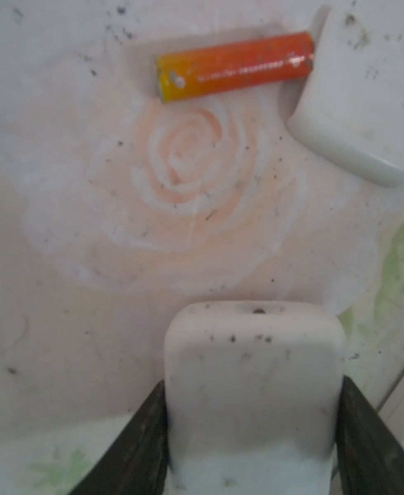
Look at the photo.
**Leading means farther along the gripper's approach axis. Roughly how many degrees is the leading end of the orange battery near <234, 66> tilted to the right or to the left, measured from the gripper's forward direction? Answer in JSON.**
{"direction": "right", "degrees": 73}

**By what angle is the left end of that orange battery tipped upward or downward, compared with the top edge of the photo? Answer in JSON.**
{"direction": "down", "degrees": 10}

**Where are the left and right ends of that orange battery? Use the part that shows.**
<155, 80> and <313, 52>

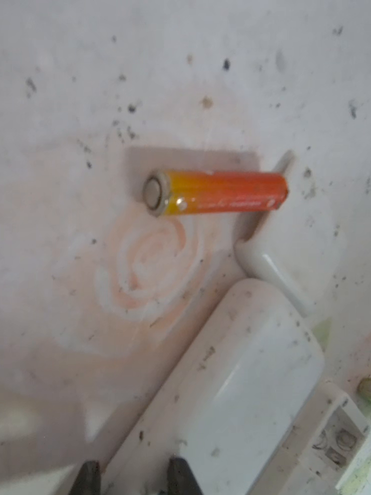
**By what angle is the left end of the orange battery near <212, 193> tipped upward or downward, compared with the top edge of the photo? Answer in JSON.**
{"direction": "none", "degrees": 0}

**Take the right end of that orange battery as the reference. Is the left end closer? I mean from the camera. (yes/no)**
Yes

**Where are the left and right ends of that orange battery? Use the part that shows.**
<142, 192> and <287, 193>

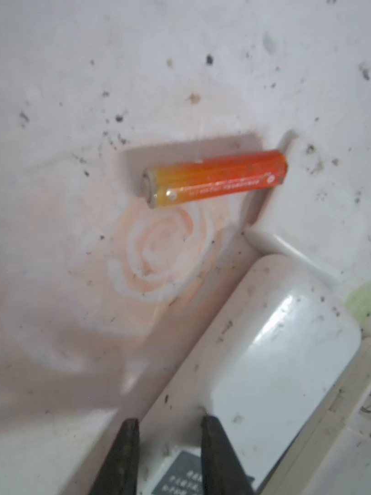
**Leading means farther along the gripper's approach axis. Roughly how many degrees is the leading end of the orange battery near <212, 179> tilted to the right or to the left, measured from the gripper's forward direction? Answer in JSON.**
{"direction": "right", "degrees": 69}

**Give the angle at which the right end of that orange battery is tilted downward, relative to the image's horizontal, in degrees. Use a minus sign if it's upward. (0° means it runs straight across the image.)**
-11

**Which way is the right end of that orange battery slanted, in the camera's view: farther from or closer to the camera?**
Farther

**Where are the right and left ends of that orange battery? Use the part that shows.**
<287, 164> and <143, 192>

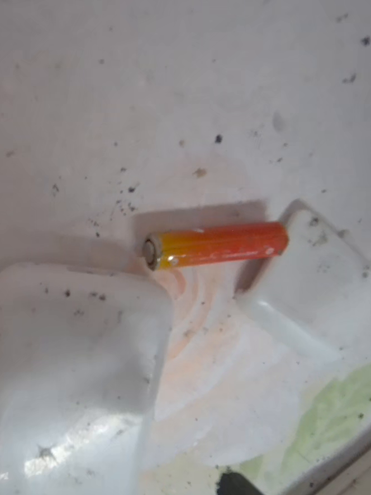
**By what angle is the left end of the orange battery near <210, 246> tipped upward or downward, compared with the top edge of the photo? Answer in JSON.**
{"direction": "down", "degrees": 6}

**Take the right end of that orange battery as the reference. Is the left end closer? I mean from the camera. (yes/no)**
Yes

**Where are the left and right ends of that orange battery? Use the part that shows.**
<142, 253> and <288, 237>

